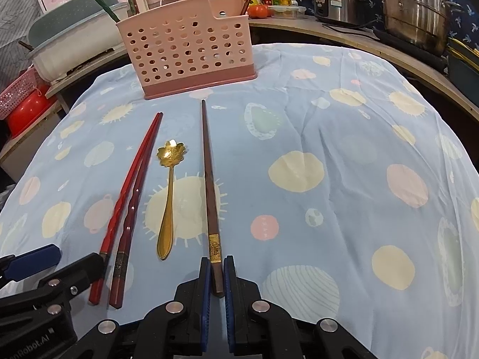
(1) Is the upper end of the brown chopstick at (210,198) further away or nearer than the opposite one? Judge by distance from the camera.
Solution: Further away.
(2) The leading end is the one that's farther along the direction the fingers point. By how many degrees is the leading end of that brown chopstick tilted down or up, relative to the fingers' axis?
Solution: Up by 38 degrees.
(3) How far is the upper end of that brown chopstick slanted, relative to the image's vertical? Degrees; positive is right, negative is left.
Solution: -5
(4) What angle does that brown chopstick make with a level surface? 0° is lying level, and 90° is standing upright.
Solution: 1 degree.
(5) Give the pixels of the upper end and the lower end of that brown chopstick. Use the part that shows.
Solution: (203,99) and (218,297)
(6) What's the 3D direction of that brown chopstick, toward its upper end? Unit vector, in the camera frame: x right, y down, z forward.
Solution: [-0.14, -0.70, 0.70]
